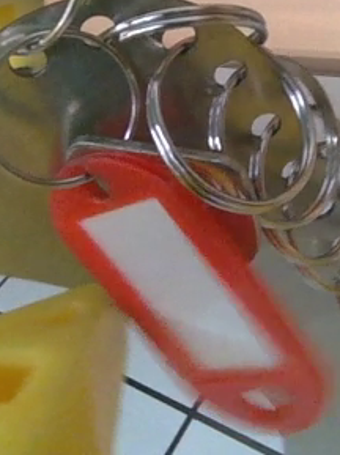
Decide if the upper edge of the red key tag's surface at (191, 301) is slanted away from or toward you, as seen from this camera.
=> Toward.
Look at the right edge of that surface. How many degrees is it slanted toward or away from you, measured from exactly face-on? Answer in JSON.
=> {"direction": "toward", "degrees": 7}
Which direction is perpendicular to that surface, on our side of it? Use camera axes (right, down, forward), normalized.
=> [-0.13, 0.55, -0.83]
